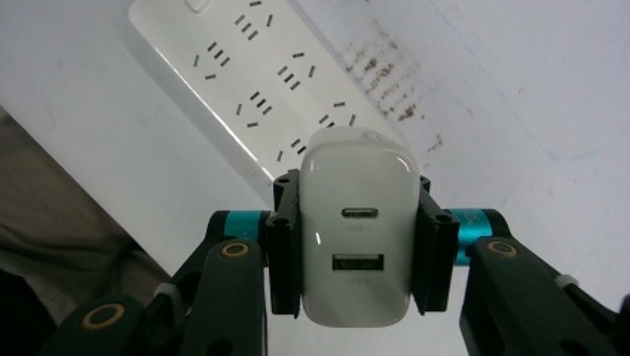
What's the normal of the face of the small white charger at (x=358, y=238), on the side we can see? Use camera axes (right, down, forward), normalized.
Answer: x=-0.01, y=0.24, z=-0.97
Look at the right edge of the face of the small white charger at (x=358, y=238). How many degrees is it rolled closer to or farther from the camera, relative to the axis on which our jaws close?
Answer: 1 degree closer to the camera.
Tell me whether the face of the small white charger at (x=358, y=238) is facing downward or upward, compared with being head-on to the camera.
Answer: Downward.
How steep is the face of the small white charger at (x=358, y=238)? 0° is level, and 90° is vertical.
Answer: 3 degrees.
